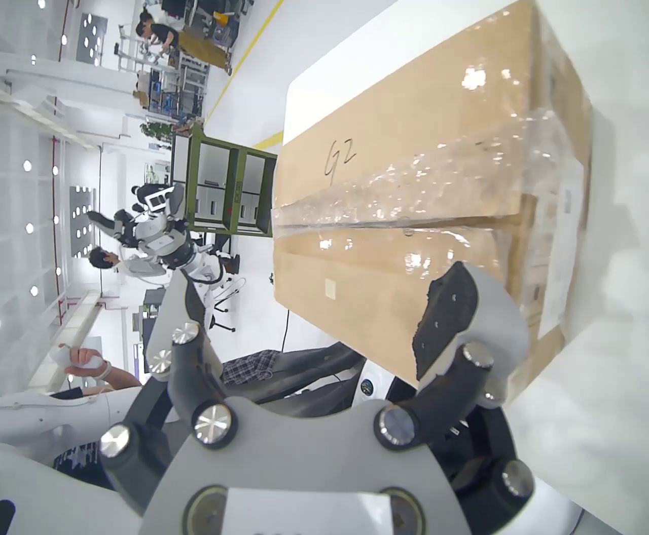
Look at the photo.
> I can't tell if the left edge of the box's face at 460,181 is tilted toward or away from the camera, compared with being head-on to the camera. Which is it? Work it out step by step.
Normal (right, down, forward): [-0.82, 0.06, -0.57]
Result: Away.
